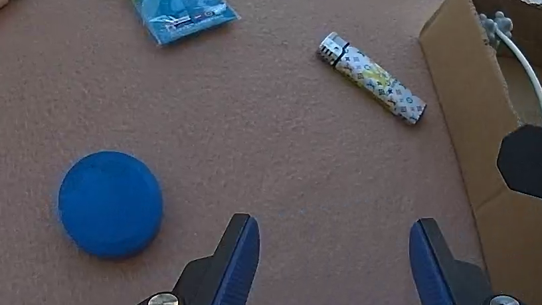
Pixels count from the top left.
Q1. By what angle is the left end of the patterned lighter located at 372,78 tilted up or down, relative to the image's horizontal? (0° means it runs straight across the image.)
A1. up by 37 deg

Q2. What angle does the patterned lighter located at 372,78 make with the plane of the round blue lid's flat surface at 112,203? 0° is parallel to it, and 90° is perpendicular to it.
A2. 1 deg

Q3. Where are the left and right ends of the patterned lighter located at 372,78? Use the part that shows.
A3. 322,40 and 421,116

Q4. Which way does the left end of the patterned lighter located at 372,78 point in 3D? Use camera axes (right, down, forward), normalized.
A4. [-0.79, -0.60, 0.06]

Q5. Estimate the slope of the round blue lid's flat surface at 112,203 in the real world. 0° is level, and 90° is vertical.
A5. 1 deg

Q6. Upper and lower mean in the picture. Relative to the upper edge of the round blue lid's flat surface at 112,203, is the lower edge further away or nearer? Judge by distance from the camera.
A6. nearer

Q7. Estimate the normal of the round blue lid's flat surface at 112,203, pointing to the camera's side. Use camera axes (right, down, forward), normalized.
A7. [0.28, -0.43, -0.86]

